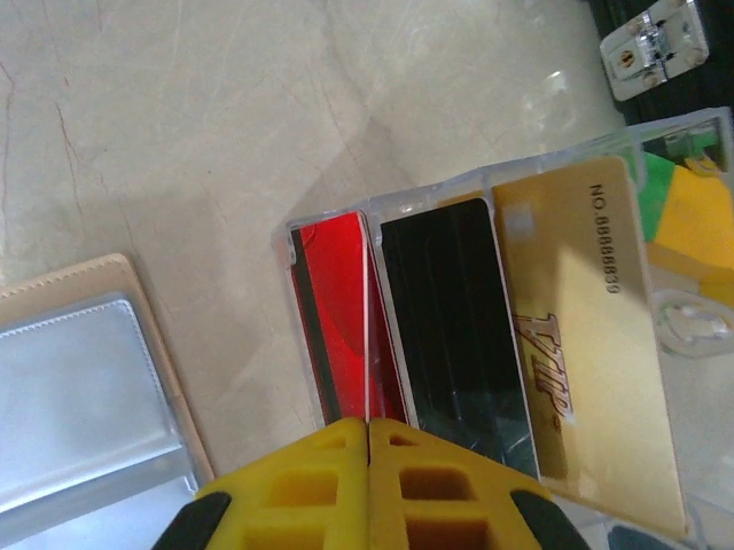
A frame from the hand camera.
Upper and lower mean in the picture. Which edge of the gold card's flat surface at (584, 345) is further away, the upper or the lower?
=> Lower
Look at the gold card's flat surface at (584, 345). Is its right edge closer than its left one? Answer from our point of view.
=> Yep
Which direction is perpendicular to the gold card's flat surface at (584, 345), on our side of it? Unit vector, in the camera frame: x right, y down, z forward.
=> (-0.73, 0.22, -0.65)
